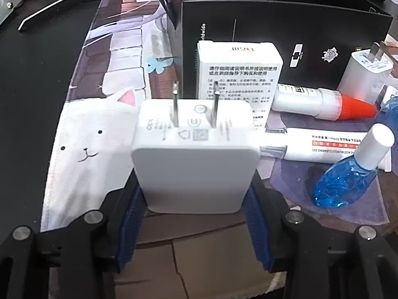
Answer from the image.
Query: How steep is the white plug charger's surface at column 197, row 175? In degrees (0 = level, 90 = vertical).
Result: 88 deg.
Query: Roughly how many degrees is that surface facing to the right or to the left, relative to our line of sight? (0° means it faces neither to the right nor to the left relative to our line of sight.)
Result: 1 deg to the left.
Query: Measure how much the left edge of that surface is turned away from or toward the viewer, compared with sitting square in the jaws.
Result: 2 deg away from the viewer.
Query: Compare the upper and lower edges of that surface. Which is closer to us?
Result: The upper edge.
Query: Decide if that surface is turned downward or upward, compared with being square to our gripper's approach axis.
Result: Downward.
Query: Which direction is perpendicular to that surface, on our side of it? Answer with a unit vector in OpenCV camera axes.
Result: (-0.01, 0.78, -0.62)
